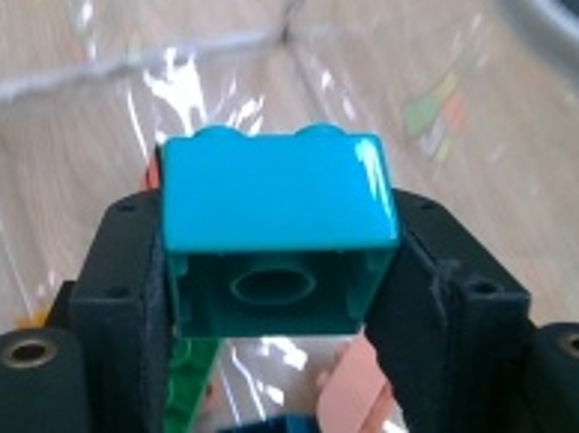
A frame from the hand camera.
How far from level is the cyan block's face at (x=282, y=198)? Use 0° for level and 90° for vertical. 13 degrees
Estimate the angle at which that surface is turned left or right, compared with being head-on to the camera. right by 8 degrees
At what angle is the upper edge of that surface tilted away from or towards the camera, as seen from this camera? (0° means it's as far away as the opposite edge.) away by 30 degrees
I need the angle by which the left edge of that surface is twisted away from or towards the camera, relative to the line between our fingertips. towards by 1 degree
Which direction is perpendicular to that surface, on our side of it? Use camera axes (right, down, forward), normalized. [0.13, -0.47, -0.87]
